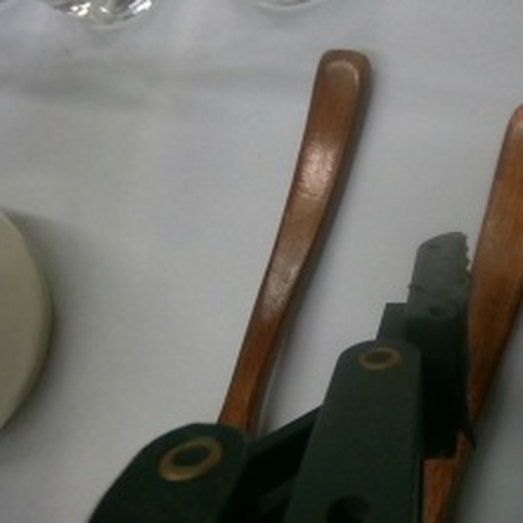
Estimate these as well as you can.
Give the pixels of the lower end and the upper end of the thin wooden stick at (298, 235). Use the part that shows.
(233, 429) and (360, 54)
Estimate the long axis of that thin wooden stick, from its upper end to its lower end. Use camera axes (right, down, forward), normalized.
x=-0.30, y=0.95, z=0.04
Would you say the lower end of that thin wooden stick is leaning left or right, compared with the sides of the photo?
left
